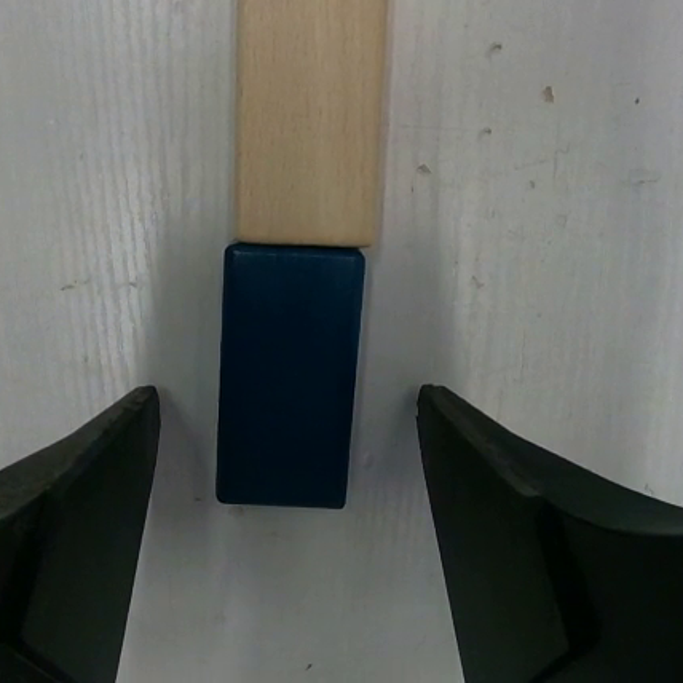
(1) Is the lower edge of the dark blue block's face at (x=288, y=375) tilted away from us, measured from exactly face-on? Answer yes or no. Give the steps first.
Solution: Normal (right, down, forward): (0.10, 0.20, -0.97)
Result: yes
